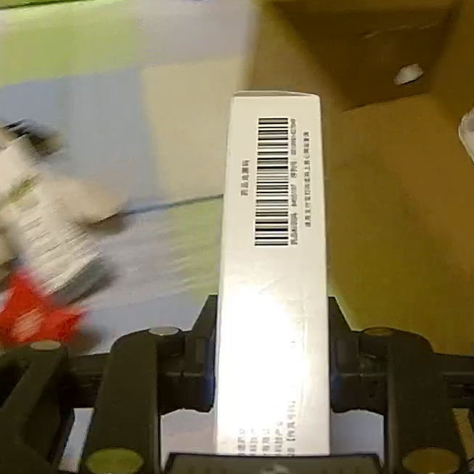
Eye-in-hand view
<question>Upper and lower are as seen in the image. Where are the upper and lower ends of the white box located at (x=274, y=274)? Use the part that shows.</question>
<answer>(x=277, y=92) and (x=271, y=455)</answer>
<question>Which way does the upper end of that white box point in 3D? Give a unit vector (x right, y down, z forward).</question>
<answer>[0.05, -0.91, 0.41]</answer>
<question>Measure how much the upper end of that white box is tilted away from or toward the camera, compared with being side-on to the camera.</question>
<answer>23° away from the camera</answer>
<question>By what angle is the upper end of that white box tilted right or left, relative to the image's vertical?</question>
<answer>1° right</answer>
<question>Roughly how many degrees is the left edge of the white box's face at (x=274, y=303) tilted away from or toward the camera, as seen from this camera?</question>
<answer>1° away from the camera</answer>
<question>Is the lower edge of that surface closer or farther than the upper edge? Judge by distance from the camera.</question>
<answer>Closer</answer>
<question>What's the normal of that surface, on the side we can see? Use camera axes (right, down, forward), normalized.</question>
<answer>[-0.08, -0.41, -0.91]</answer>
